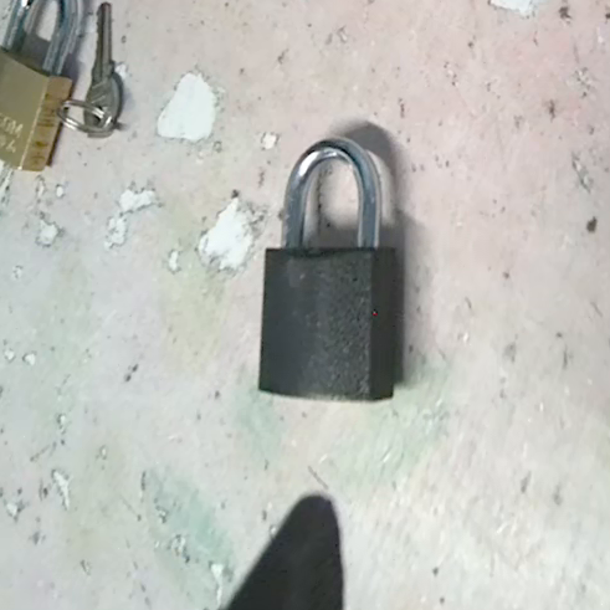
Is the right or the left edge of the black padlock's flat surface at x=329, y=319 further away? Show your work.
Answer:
Normal (right, down, forward): (-0.66, 0.03, -0.75)
Result: left
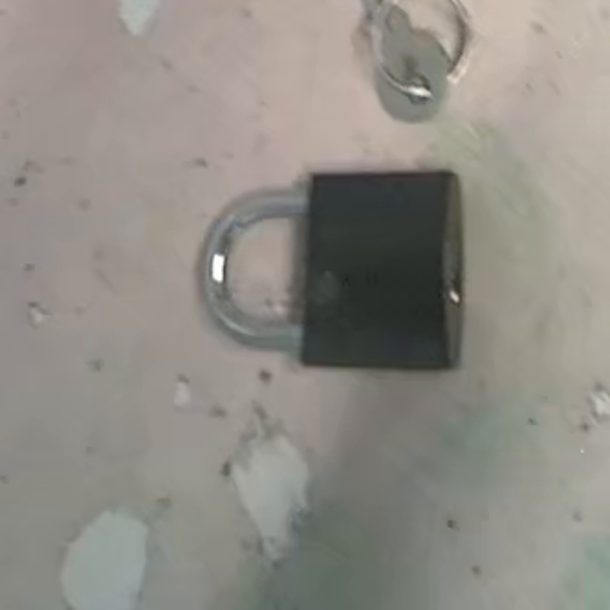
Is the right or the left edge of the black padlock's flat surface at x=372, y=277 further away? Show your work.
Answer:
Normal (right, down, forward): (-0.32, -0.02, -0.95)
Result: left
